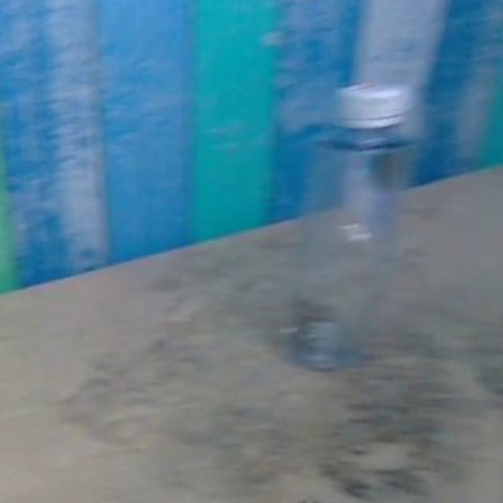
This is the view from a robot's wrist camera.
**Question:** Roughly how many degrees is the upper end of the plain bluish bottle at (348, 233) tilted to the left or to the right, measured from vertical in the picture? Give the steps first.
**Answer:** Ends: upper (372, 84); lower (325, 371)
Result: Right by 9 degrees

